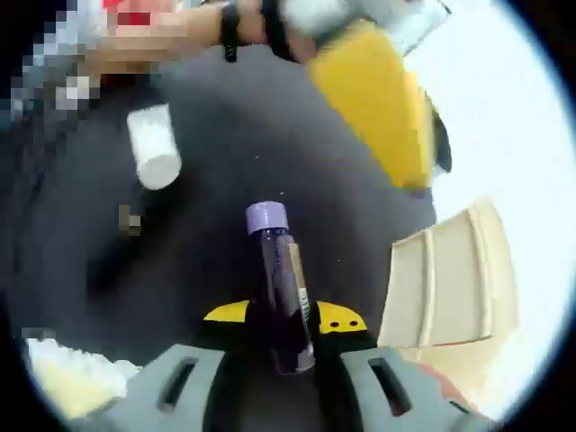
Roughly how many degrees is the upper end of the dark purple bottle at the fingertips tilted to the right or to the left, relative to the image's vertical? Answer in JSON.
{"direction": "left", "degrees": 8}
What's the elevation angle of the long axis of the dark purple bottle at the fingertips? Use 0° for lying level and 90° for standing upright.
0 degrees
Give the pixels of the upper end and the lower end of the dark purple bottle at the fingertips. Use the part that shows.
[269, 201] and [295, 373]
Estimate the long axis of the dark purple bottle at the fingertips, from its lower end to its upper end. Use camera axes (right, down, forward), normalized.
x=-0.15, y=-0.92, z=0.36
